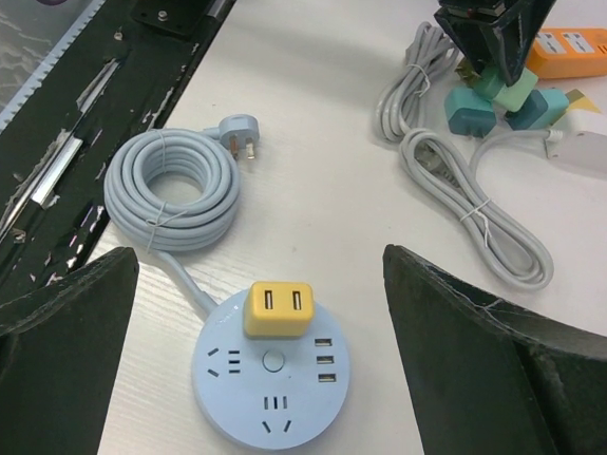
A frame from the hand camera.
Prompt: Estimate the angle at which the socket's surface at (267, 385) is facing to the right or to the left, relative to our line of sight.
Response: 9° right

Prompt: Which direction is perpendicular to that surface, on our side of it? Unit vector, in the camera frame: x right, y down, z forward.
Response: (0.22, -0.43, -0.88)

